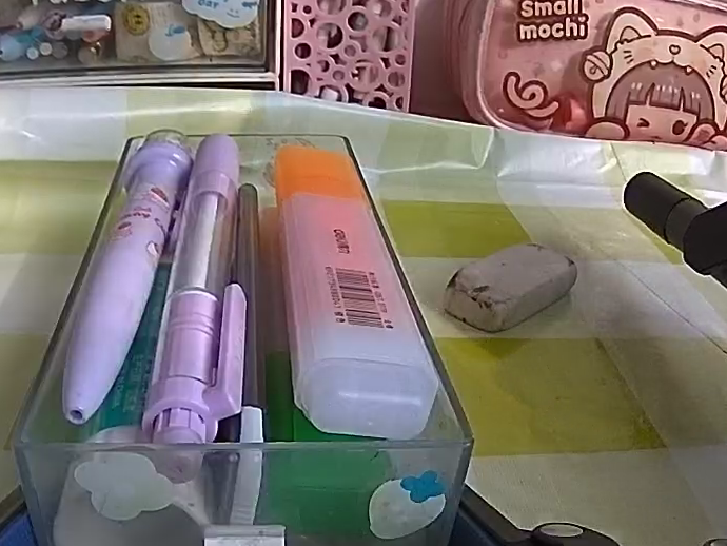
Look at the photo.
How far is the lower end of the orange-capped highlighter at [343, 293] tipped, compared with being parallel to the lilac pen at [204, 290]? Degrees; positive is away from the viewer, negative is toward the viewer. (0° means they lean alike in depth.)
0
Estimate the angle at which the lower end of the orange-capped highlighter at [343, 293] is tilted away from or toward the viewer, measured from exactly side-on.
Toward by 64 degrees
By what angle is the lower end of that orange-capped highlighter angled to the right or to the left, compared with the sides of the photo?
Right by 13 degrees
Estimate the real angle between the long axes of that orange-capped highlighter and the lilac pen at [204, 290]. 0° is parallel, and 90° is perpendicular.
1 degree
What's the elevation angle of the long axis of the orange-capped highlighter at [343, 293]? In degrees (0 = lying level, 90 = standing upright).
1 degree
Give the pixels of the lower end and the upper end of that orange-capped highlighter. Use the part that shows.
[376, 447] and [307, 140]
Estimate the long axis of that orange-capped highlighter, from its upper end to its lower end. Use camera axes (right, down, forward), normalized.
x=0.13, y=0.46, z=-0.88
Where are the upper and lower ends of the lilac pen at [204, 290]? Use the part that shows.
[212, 134] and [198, 446]
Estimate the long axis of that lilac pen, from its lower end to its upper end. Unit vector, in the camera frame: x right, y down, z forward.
x=-0.15, y=-0.47, z=0.87
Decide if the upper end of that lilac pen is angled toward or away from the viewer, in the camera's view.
Away
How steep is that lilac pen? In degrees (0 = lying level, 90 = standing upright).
1 degree
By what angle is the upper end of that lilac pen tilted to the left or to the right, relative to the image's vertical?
Right by 3 degrees
